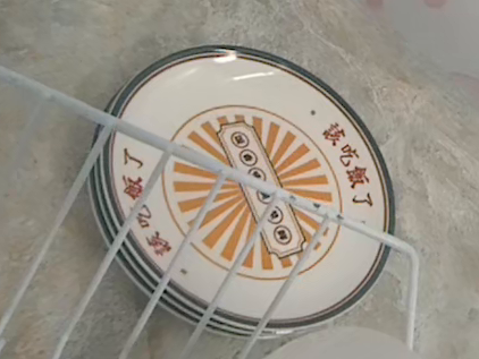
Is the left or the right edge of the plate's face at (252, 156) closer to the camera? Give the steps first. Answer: Normal (right, down, forward): (0.37, -0.54, -0.76)
Result: left
